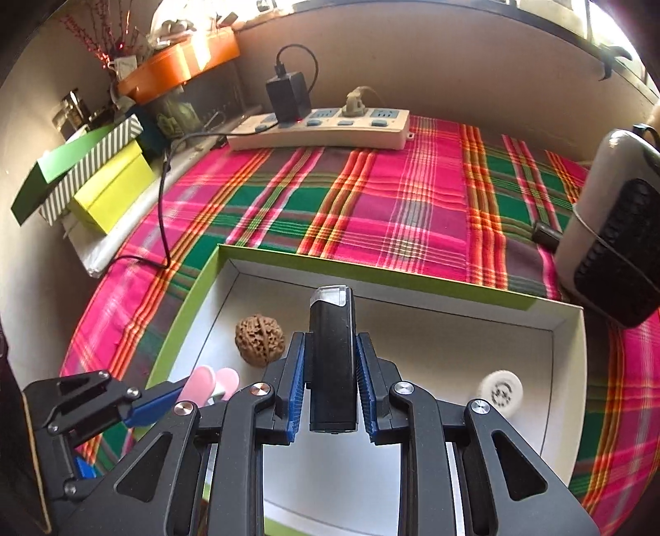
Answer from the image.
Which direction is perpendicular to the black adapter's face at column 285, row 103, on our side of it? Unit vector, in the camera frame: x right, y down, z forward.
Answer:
x=-0.27, y=0.80, z=-0.54
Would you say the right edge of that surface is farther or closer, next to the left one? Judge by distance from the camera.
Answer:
closer
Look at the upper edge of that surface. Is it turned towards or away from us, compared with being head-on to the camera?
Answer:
towards
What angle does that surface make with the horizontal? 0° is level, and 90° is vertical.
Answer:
89 degrees
